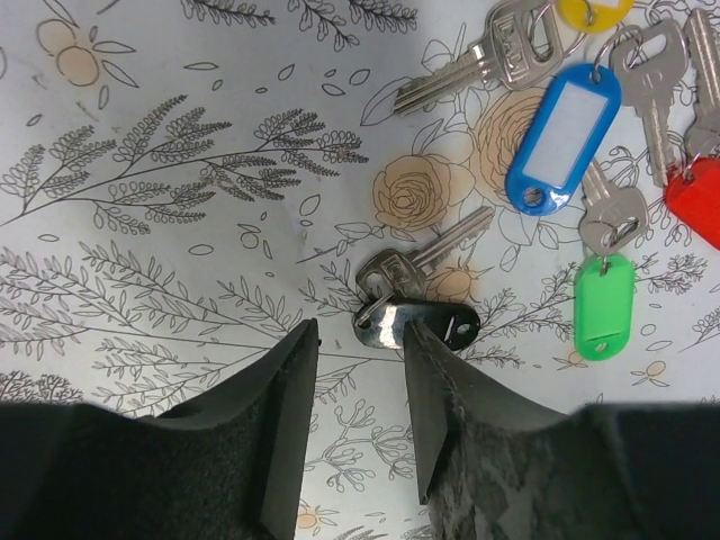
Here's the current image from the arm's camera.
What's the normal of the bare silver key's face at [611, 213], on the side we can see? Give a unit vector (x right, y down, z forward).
[0.10, 0.41, -0.91]
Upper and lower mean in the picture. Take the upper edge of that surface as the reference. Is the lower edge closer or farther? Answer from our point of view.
farther
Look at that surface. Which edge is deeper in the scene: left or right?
the right edge
